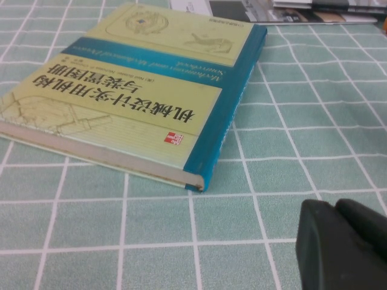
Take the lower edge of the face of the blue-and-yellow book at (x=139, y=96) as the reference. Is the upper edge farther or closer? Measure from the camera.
farther
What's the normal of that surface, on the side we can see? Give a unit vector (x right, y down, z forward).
[0.05, -0.74, -0.67]
